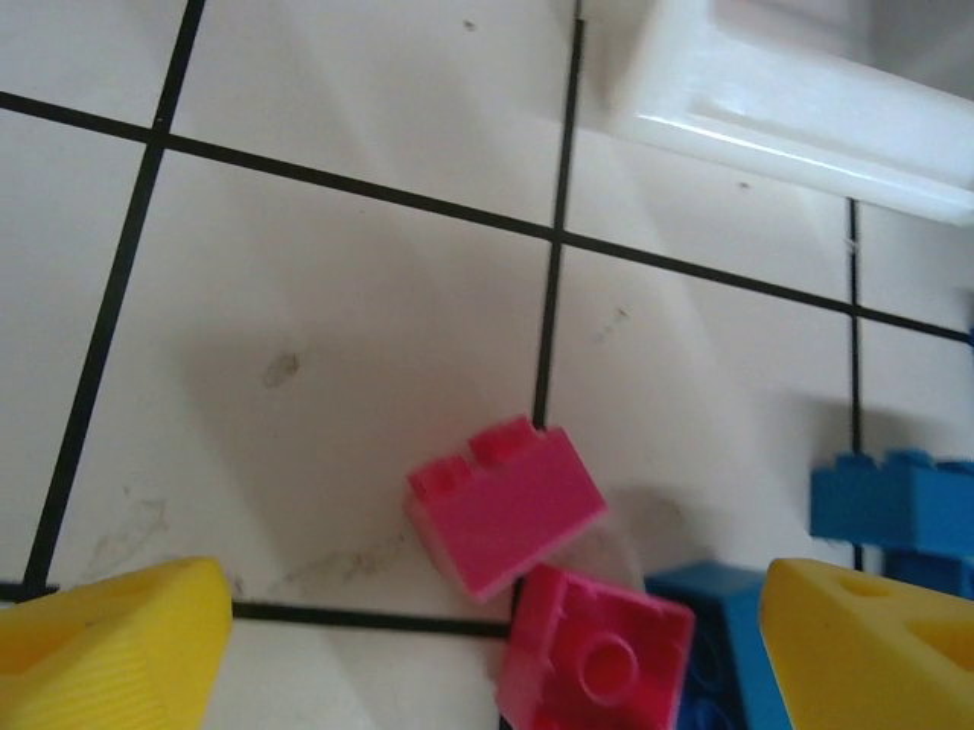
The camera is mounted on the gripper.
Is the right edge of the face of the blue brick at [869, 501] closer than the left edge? yes
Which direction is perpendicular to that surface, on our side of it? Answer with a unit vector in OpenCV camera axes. [-0.96, -0.14, -0.24]
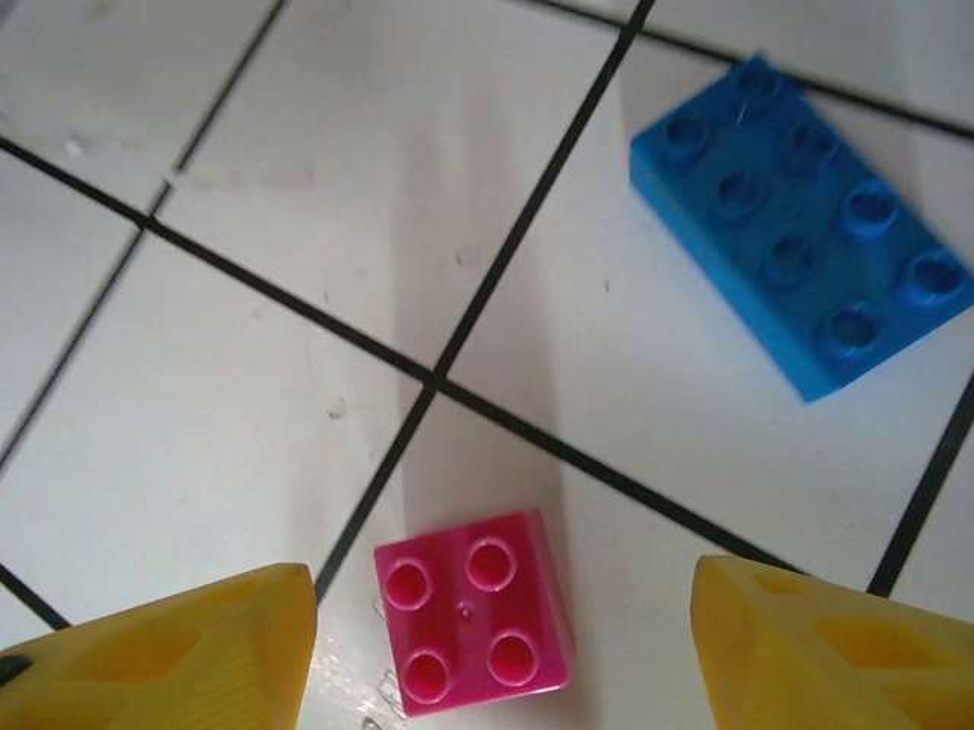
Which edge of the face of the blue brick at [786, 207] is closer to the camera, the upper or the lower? lower
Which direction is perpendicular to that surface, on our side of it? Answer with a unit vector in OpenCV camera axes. [-0.25, -0.18, -0.95]
